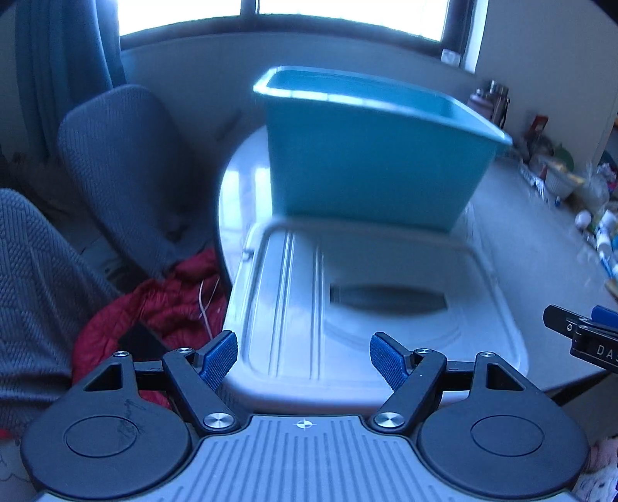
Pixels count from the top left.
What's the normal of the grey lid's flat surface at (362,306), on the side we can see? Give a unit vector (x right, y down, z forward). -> [0.10, -0.72, -0.68]
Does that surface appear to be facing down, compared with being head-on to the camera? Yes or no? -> No
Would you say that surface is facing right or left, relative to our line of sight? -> Right
